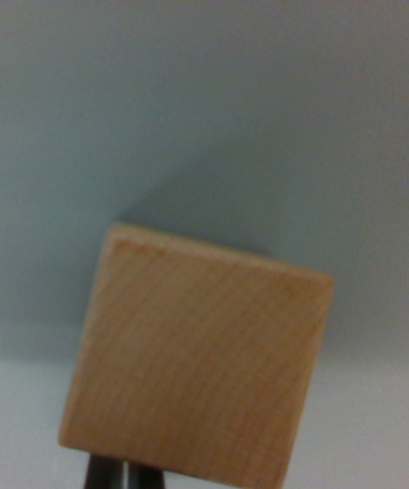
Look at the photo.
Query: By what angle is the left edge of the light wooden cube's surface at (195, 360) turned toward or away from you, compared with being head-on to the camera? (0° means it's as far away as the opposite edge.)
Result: toward by 7°
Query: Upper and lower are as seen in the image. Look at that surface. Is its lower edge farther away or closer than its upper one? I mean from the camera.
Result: farther away
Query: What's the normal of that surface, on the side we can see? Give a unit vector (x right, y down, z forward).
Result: (0.13, 0.10, -0.99)
